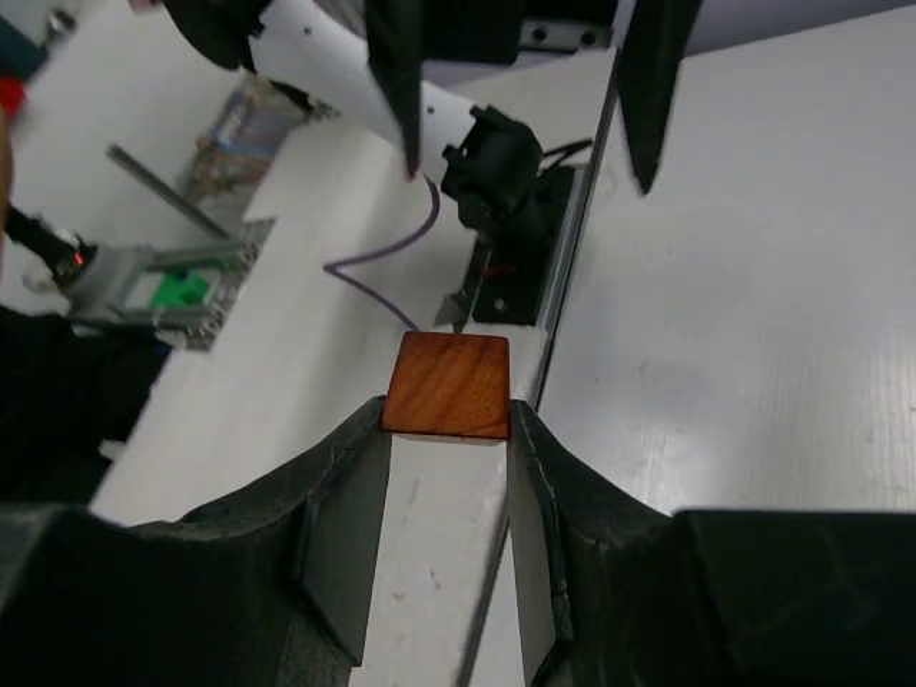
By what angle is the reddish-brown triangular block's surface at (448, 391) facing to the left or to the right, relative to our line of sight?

1 deg to the left

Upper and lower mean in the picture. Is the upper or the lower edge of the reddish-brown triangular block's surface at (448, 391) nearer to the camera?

the lower edge

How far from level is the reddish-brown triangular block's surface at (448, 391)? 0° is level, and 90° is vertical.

36 deg

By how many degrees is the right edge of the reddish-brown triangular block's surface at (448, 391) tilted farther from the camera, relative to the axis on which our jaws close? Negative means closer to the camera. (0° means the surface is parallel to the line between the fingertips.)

1

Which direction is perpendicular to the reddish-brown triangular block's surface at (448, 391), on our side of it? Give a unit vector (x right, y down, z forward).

[0.00, -0.82, -0.57]

